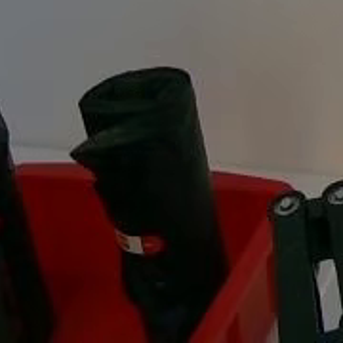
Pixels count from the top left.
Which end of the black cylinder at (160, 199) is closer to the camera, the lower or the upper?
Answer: the upper end
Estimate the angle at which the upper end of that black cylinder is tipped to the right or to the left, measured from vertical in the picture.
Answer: to the left by 14 degrees
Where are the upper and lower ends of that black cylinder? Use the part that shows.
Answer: (129, 71) and (193, 337)
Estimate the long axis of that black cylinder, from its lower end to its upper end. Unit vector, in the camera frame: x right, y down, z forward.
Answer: [-0.23, -0.80, -0.55]
